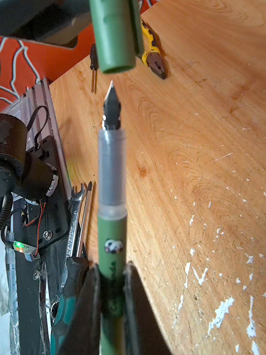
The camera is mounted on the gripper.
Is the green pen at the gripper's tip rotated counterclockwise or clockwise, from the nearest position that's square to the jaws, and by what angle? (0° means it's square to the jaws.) 0 degrees
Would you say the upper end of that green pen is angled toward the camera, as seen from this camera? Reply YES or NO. YES
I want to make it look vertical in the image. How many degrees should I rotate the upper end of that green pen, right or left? 0 degrees
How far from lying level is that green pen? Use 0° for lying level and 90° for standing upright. 35 degrees
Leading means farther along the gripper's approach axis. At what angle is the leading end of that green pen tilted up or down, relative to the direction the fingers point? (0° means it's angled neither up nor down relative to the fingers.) 70 degrees up
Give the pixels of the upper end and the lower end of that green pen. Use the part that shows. (111, 81) and (111, 354)
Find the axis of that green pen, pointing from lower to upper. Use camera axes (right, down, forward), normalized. x=0.02, y=-0.97, z=-0.23
